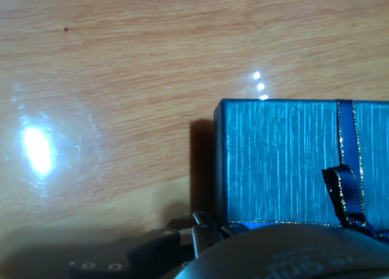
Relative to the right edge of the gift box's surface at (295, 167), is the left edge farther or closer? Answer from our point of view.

closer

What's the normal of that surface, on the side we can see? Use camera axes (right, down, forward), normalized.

[0.10, -0.15, -0.98]

